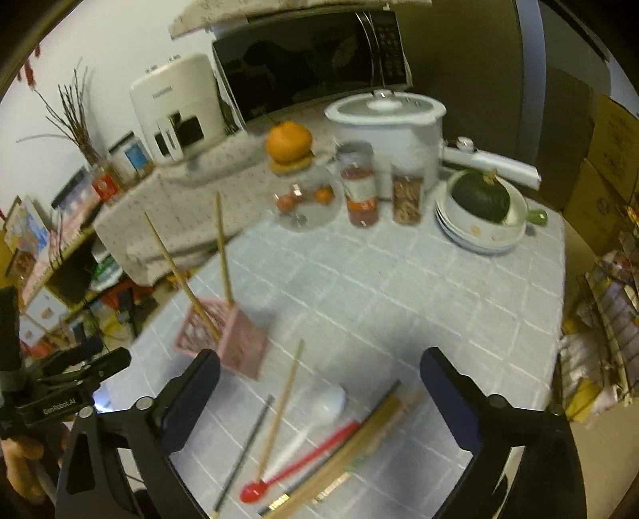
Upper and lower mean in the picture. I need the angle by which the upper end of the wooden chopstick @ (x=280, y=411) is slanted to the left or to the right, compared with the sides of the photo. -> right by 18°
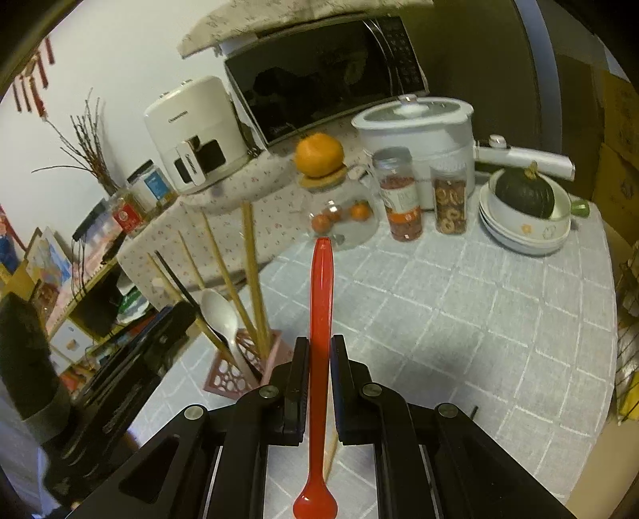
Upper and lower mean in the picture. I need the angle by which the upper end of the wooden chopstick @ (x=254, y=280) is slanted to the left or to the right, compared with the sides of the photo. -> left by 8°
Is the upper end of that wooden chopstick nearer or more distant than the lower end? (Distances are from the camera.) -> nearer
